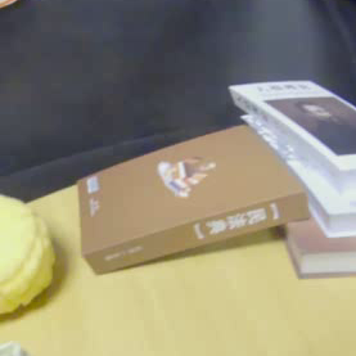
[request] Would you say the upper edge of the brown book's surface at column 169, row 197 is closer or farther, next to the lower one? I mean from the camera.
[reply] Farther.
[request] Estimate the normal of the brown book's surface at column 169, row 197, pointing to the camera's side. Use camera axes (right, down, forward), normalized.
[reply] x=-0.33, y=-0.77, z=-0.56
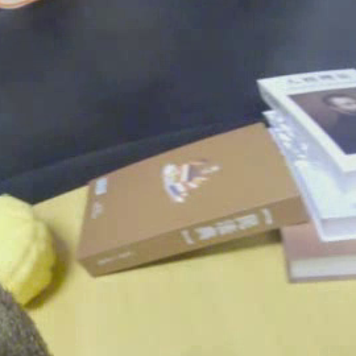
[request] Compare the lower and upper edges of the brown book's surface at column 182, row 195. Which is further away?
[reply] Upper.
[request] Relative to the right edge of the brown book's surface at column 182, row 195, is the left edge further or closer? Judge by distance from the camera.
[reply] Further.
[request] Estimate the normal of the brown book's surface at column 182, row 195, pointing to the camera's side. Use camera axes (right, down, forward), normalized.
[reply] x=-0.39, y=-0.74, z=-0.55
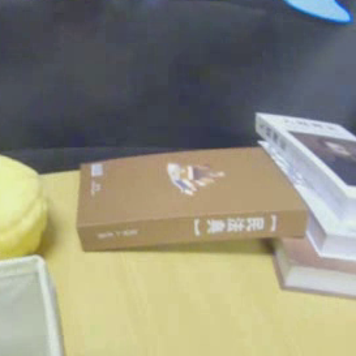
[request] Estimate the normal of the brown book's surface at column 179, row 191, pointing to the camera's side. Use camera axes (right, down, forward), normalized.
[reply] x=-0.08, y=-0.86, z=-0.50
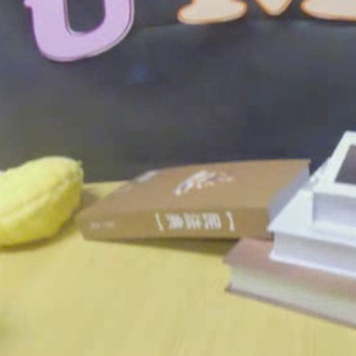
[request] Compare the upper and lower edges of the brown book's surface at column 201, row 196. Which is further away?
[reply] Upper.
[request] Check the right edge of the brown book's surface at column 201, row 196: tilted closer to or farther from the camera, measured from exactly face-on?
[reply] Closer.
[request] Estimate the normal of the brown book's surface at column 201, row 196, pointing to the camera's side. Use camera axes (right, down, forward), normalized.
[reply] x=-0.27, y=-0.92, z=-0.29
